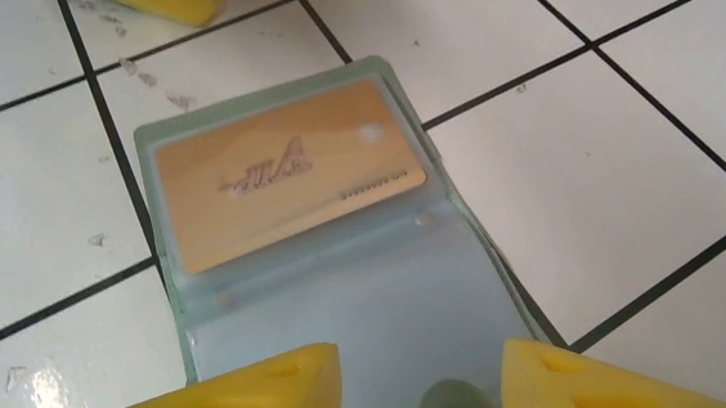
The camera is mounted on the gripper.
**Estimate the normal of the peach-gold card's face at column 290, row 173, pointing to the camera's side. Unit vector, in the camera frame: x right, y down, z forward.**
(-0.05, -0.49, -0.87)

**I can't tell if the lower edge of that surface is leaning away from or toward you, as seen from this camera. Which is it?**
toward

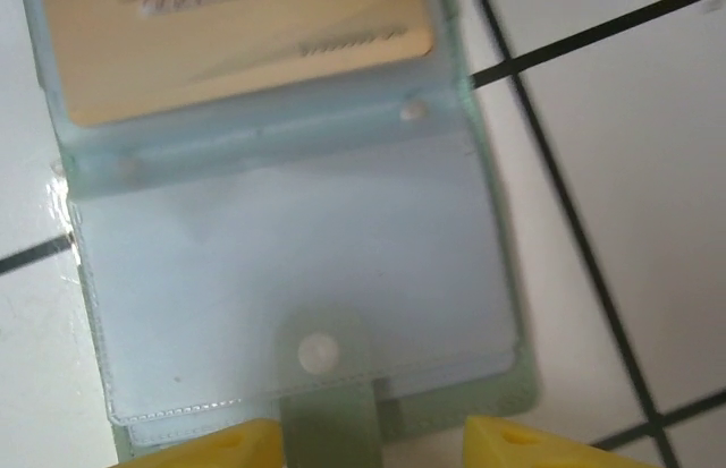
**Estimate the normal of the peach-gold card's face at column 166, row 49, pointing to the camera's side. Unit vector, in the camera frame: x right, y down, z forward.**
(-0.07, -0.23, -0.97)

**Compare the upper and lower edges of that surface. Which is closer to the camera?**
lower

